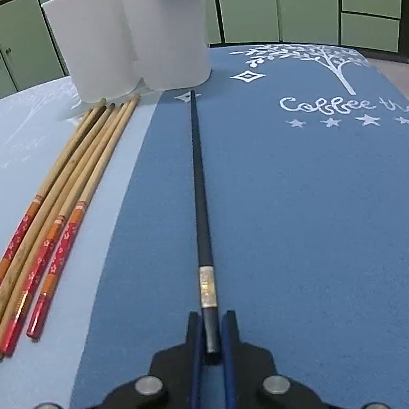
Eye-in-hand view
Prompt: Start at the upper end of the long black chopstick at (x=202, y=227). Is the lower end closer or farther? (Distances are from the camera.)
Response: closer

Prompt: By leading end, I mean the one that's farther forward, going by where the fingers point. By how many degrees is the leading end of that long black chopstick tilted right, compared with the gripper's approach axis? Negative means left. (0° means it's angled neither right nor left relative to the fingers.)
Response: -5

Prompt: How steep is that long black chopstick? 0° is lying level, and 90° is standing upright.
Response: 1 degree

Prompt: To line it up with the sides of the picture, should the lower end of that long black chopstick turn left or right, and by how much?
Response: turn it left by 4 degrees

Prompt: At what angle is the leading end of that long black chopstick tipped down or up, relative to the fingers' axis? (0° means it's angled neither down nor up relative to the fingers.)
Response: up by 33 degrees

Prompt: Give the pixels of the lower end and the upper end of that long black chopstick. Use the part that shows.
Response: (x=214, y=364) and (x=192, y=90)

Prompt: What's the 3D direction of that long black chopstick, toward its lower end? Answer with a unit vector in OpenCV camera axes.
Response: x=0.06, y=0.66, z=-0.75

